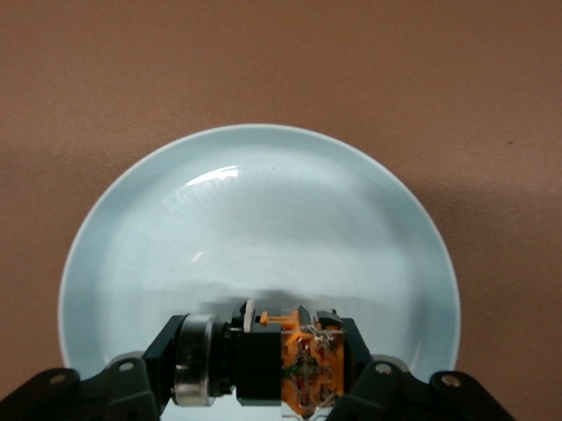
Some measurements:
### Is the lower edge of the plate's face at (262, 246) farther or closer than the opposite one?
farther

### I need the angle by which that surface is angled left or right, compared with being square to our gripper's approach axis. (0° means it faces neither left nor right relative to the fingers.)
left by 1 degree

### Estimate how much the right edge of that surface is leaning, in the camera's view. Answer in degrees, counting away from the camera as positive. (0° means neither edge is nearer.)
-4

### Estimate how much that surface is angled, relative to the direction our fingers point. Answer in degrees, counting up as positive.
-1

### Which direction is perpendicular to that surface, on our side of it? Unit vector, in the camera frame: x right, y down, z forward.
x=-0.02, y=0.10, z=-0.99

